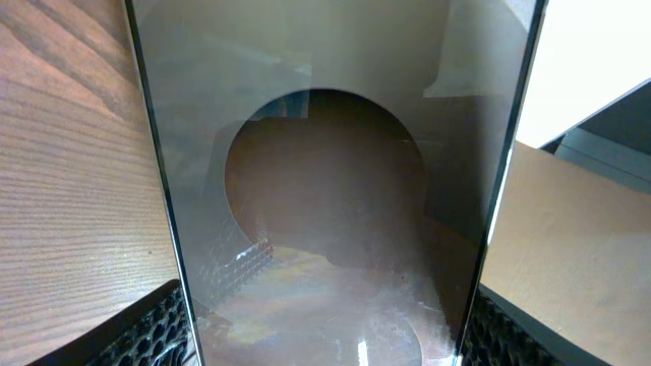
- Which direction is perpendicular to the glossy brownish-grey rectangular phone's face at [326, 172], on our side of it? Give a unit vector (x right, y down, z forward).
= (-0.06, 0.36, -0.93)
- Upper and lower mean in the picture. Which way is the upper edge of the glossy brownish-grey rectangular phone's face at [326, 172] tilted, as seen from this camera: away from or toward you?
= toward me
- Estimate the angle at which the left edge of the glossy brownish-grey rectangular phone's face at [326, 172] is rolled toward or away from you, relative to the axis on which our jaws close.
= away from me by 3°
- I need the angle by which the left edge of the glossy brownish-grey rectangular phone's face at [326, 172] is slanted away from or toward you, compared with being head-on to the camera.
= away from me by 3°
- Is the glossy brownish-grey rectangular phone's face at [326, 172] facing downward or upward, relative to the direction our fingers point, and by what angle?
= upward by 5°
